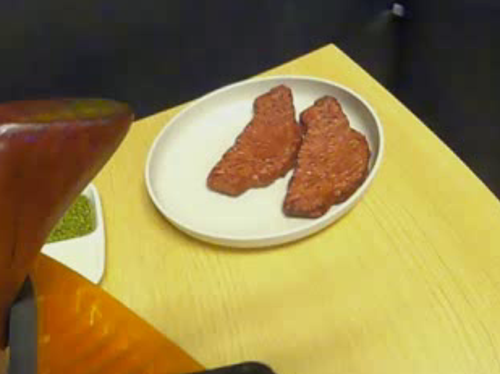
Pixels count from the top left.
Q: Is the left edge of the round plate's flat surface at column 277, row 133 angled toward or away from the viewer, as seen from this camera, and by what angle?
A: 16° away from the viewer.
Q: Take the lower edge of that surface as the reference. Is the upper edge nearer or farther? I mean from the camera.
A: Farther.
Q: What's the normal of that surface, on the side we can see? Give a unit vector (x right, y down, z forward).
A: x=-0.24, y=-0.53, z=-0.81
